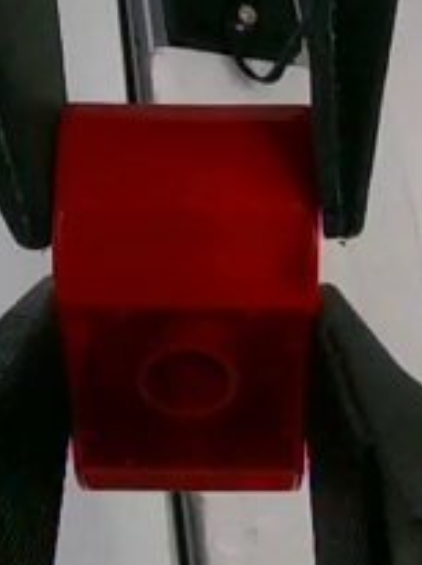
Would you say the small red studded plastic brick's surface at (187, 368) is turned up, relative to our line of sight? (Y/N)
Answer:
N
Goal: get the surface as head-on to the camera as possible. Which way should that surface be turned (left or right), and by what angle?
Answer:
turn it right by 3 deg
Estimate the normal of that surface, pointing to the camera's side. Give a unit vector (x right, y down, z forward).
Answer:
(-0.02, 0.64, -0.77)
